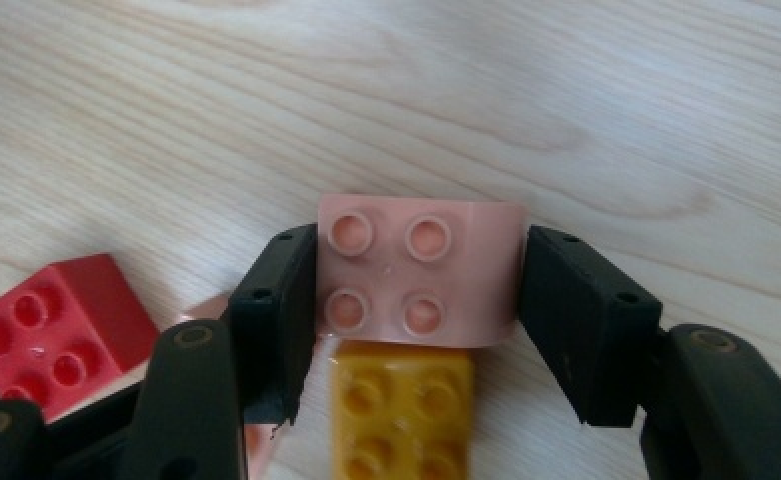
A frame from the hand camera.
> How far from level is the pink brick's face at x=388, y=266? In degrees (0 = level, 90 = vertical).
2 degrees
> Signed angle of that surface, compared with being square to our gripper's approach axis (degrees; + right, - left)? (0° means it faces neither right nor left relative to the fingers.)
-7
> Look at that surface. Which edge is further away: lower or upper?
lower
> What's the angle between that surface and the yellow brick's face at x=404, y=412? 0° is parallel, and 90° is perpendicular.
7 degrees
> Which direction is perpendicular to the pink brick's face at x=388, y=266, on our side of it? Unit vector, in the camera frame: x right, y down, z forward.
x=-0.09, y=0.09, z=-0.99
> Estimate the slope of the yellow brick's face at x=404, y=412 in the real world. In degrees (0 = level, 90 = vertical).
7 degrees
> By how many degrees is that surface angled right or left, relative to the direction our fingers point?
3 degrees left
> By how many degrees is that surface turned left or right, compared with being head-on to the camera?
0 degrees
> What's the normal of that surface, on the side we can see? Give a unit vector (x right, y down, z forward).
x=-0.02, y=-0.01, z=-1.00
